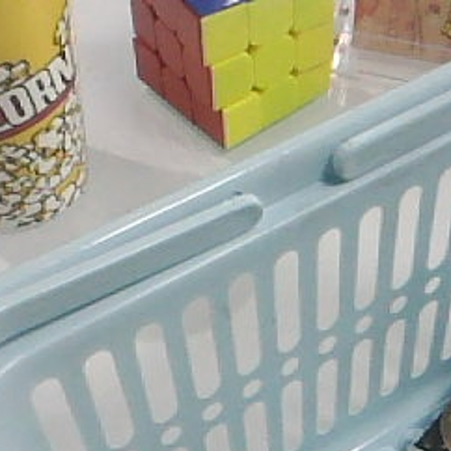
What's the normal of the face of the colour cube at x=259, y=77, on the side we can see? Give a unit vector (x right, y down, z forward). [0.58, 0.57, -0.58]
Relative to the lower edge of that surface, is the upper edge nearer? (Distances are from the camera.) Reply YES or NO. YES
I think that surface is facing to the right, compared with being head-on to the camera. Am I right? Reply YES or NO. YES
